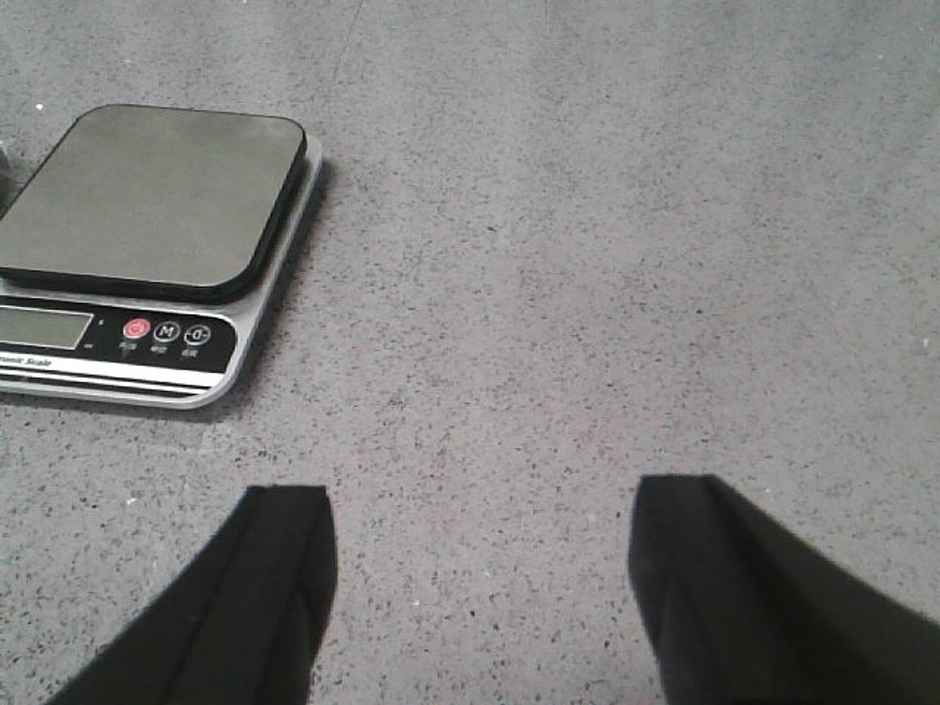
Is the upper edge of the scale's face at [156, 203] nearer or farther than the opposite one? farther
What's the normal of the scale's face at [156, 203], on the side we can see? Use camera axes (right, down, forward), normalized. (0.02, -0.62, -0.79)
